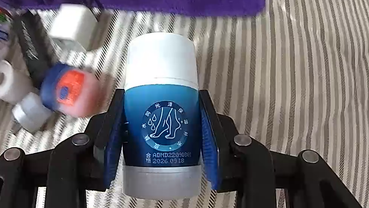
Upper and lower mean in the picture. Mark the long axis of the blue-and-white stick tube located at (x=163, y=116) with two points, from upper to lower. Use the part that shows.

(x=164, y=32) and (x=162, y=199)

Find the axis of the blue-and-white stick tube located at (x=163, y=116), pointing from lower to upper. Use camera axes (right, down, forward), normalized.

(-0.01, -0.99, 0.16)

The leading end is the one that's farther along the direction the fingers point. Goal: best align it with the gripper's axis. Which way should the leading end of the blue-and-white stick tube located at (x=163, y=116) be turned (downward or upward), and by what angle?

Turn it 49° downward

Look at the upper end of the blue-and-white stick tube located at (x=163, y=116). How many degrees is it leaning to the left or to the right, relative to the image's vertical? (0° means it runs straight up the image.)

1° to the right

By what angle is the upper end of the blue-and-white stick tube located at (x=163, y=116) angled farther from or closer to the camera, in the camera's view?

7° farther from the camera

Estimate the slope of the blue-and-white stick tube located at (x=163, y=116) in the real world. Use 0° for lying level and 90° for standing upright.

1°

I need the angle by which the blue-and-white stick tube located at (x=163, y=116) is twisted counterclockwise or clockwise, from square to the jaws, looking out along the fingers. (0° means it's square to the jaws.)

1° clockwise

